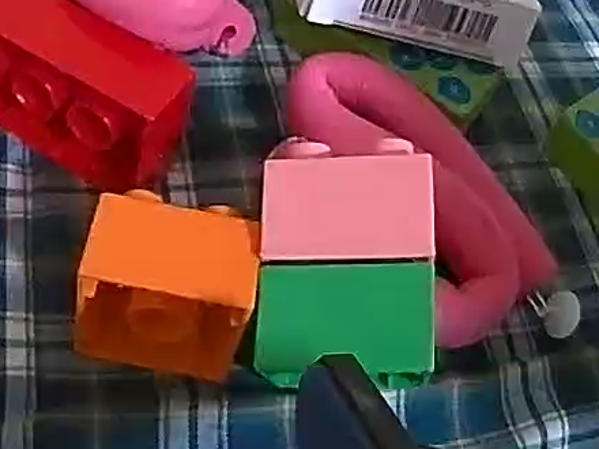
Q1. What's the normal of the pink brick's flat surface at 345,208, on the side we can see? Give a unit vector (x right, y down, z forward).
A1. x=-0.05, y=-0.34, z=-0.94

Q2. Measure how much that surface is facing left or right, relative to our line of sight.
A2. 0°

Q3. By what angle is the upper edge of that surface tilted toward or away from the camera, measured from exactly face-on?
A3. away from the camera by 21°

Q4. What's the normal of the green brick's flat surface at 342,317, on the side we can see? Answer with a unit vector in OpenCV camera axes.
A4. x=-0.02, y=-0.23, z=-0.97

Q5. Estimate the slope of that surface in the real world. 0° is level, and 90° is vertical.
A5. 26°

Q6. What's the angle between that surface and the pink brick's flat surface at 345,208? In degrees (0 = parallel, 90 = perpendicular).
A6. 7°

